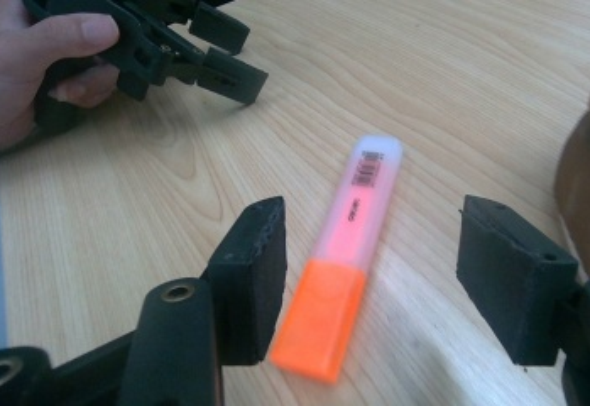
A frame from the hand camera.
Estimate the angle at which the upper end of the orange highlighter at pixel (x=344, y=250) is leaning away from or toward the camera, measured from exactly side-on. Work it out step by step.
Ends: upper (x=383, y=134); lower (x=301, y=375)
Axis, lower to upper (right, down, forward): x=0.36, y=-0.77, z=0.53
Result: away by 32 degrees
